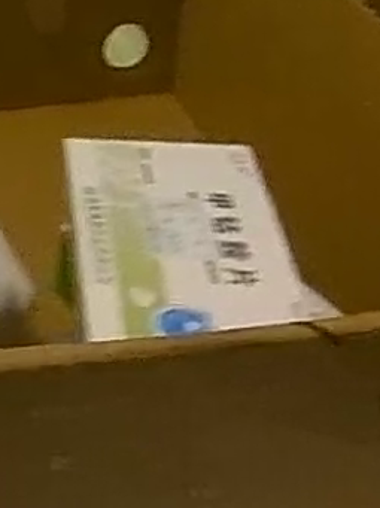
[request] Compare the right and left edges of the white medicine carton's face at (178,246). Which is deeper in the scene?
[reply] the right edge
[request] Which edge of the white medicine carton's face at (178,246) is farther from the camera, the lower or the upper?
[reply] the upper edge
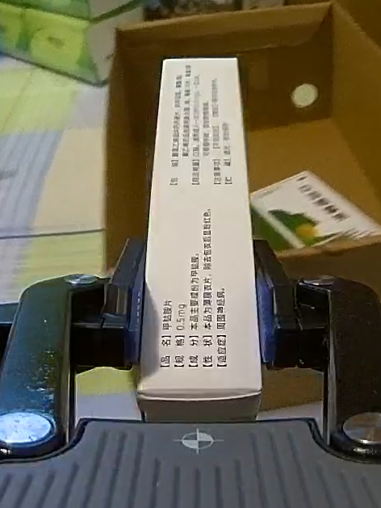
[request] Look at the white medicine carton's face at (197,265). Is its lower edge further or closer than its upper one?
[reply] closer
